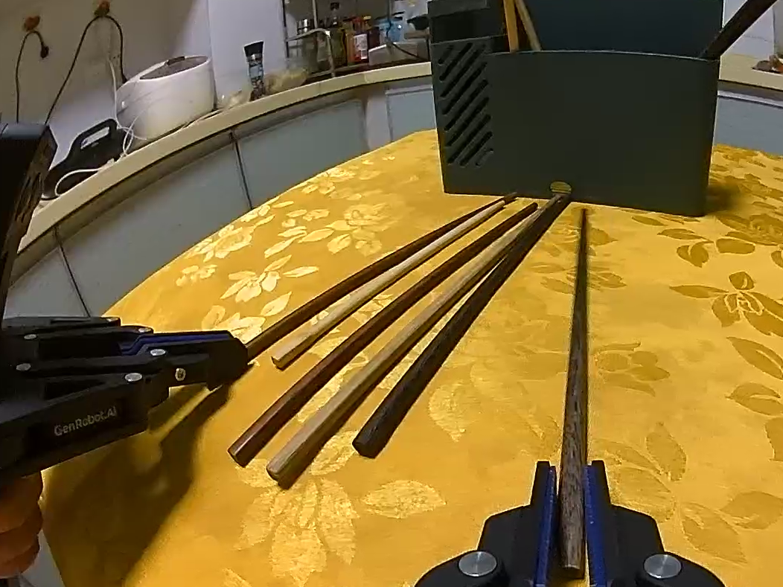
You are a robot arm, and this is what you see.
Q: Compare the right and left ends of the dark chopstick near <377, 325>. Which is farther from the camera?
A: Right
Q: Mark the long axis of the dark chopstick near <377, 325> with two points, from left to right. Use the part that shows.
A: <233, 460> and <536, 204>
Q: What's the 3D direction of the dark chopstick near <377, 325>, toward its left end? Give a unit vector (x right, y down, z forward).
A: (-0.64, 0.48, -0.60)
